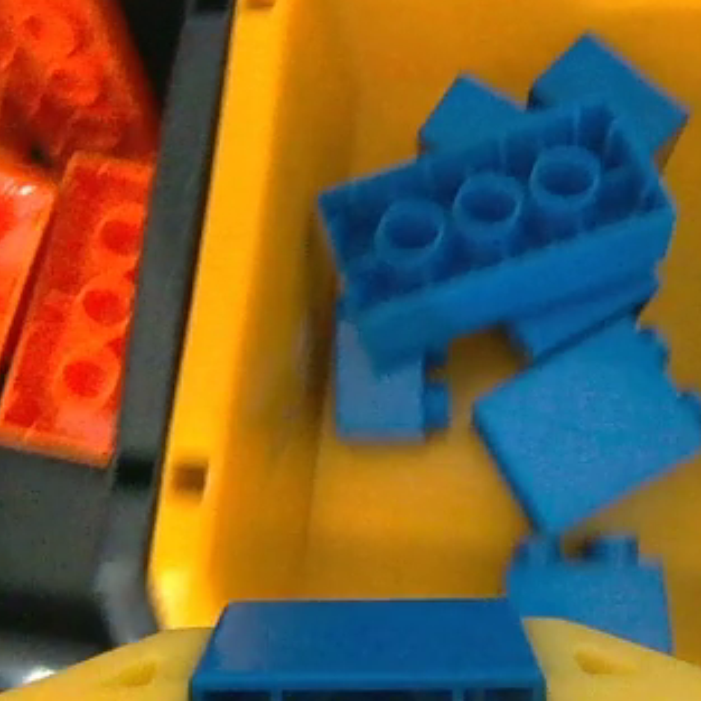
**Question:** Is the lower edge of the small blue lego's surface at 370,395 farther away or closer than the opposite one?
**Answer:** Closer.

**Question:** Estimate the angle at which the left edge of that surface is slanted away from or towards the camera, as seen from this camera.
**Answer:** Away from the camera by 8°.

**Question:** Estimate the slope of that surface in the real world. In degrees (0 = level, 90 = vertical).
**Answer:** 2°.

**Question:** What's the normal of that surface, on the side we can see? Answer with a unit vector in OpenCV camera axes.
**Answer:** (-0.16, -0.22, -0.96)

